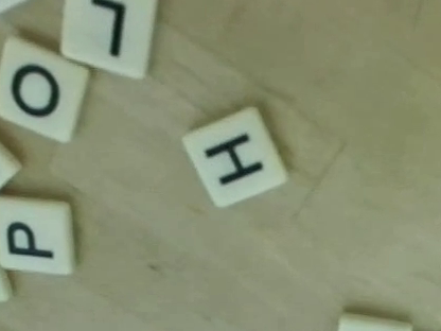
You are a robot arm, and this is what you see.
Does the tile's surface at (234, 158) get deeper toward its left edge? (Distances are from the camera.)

Yep

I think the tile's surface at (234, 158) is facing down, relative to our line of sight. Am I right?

Yep

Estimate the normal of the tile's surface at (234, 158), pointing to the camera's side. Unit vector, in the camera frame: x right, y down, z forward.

x=-0.24, y=0.25, z=-0.94

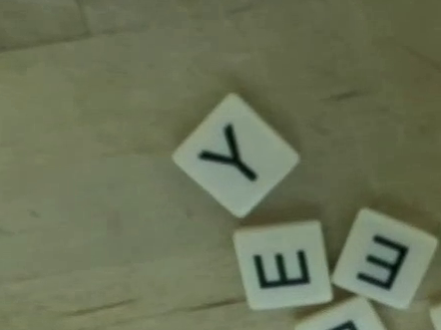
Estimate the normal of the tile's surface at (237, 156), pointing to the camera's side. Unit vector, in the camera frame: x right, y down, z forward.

x=-0.20, y=0.23, z=-0.95

